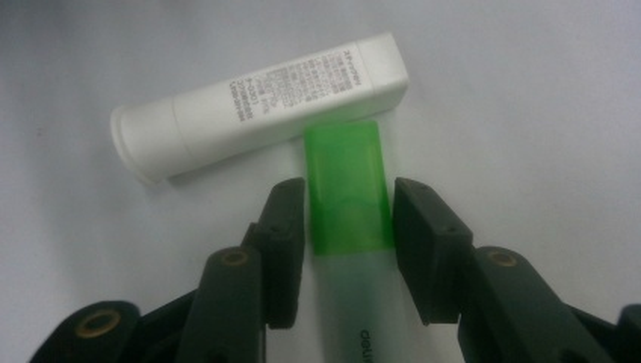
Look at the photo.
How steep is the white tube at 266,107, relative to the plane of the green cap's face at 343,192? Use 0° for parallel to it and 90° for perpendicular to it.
1°.

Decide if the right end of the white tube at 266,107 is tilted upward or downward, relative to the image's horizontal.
Upward.

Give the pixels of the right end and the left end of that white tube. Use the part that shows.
403,62 and 121,156

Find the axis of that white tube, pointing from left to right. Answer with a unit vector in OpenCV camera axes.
x=0.95, y=-0.32, z=0.04

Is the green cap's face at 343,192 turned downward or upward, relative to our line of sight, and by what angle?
Upward by 9°.

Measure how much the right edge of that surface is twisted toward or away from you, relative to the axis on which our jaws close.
Toward me by 3°.

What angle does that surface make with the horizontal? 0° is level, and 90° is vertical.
1°.

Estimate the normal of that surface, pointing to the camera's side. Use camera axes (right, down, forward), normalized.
x=-0.05, y=-0.19, z=-0.98

